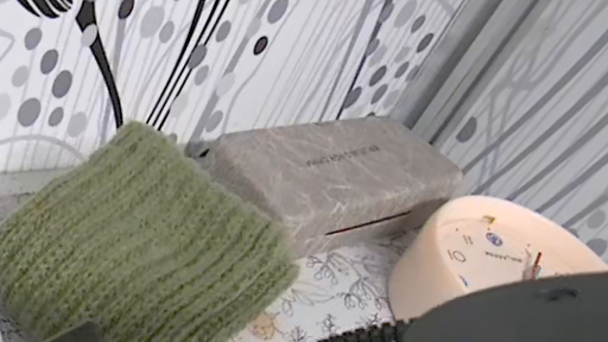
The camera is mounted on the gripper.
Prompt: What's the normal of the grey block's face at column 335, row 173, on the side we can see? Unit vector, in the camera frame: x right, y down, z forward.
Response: [0.49, -0.76, -0.42]

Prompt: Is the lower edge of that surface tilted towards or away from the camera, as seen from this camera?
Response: Towards the camera

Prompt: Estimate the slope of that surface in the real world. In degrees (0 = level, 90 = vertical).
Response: 2°

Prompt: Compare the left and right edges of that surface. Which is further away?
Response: The right edge

